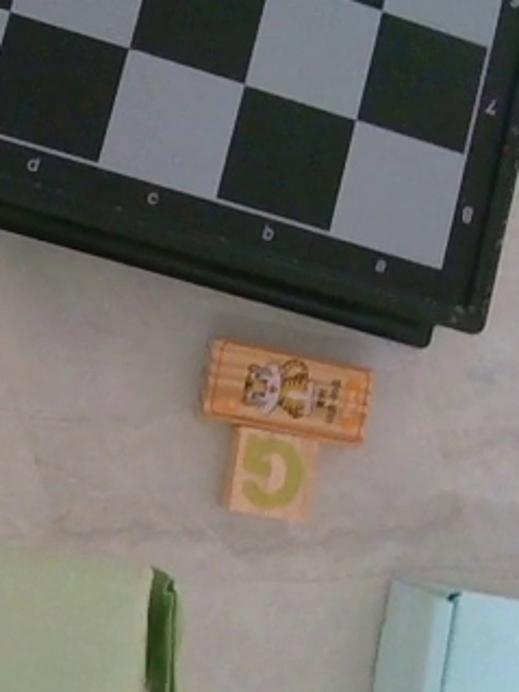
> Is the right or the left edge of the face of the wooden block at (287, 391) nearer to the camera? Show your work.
Normal (right, down, forward): (0.27, -0.13, -0.95)
Result: The left edge
